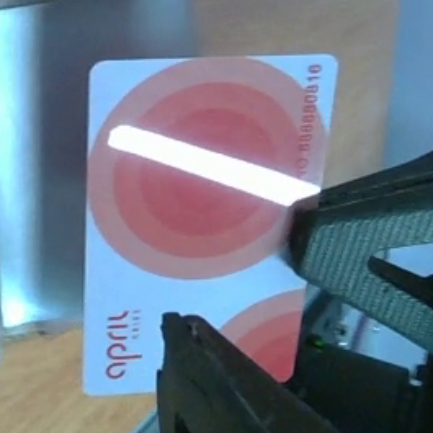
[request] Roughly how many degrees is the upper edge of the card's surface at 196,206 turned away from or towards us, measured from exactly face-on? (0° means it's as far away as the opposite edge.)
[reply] towards us by 26°
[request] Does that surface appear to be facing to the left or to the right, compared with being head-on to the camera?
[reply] to the right
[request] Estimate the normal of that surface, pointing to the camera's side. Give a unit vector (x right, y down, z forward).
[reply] [0.42, 0.42, -0.81]
